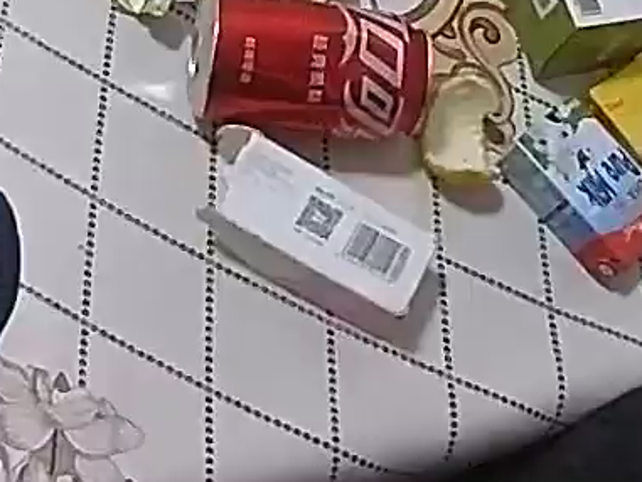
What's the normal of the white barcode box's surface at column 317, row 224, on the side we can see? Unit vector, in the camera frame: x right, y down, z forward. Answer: x=0.18, y=-0.30, z=-0.94
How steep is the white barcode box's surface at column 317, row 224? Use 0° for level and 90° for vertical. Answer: 2 degrees
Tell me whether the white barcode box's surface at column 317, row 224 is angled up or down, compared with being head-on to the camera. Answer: up
